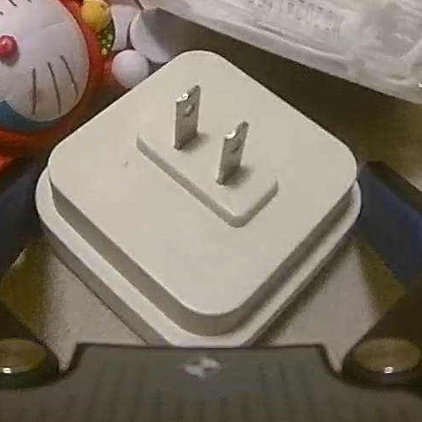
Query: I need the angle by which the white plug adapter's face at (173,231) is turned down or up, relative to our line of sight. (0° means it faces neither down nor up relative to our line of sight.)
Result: up by 25 deg
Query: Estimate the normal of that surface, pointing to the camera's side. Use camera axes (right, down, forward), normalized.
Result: (0.09, -0.46, -0.88)
